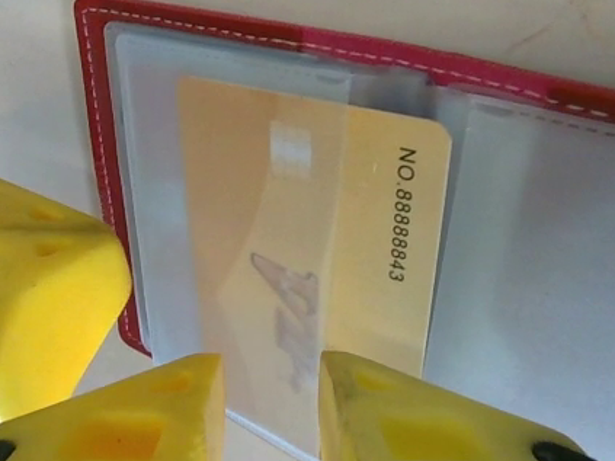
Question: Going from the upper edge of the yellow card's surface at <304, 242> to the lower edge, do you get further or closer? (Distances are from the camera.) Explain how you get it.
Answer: Normal (right, down, forward): [-0.55, 0.43, -0.72]
Result: Further

